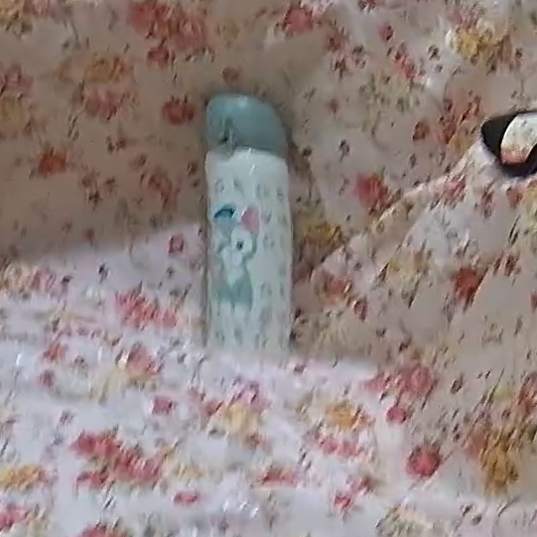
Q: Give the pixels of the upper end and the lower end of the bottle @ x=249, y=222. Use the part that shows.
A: x=238, y=92 and x=250, y=353
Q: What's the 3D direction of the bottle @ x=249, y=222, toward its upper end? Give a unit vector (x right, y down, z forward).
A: x=0.07, y=-1.00, z=0.01
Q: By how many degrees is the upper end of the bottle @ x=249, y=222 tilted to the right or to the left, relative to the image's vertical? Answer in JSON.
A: {"direction": "left", "degrees": 3}
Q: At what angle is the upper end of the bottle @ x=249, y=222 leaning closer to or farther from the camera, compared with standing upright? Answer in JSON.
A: {"direction": "farther", "degrees": 19}
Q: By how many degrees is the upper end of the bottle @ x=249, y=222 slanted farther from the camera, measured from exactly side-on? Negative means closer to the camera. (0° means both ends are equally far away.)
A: 4
